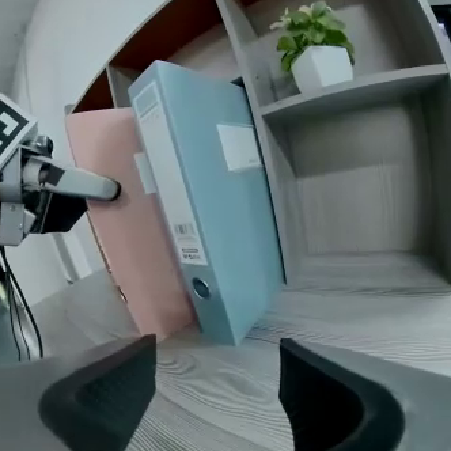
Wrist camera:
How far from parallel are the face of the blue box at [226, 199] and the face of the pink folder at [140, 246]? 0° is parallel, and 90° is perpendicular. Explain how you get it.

Normal (right, down, forward): [0.75, -0.05, -0.66]
Other normal: [0.58, 0.02, -0.81]
Result: 14 deg

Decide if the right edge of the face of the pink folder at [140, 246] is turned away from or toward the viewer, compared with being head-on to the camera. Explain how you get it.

Normal (right, down, forward): [0.58, 0.02, -0.81]
Result: Away from the viewer

